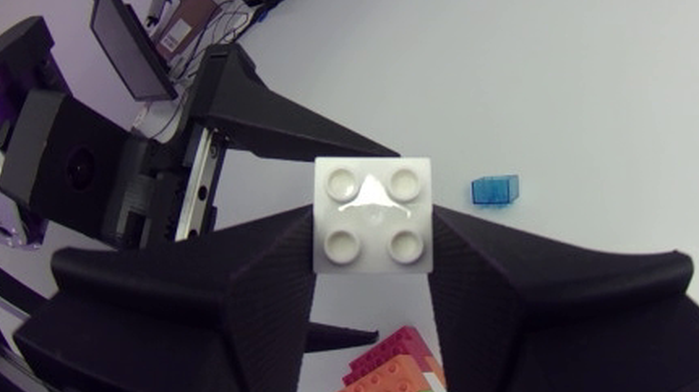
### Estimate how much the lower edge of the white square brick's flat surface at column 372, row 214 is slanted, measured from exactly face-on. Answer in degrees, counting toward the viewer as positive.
2

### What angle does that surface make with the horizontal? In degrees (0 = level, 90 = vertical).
42°.

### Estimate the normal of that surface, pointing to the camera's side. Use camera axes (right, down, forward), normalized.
(-0.04, -0.08, -1.00)

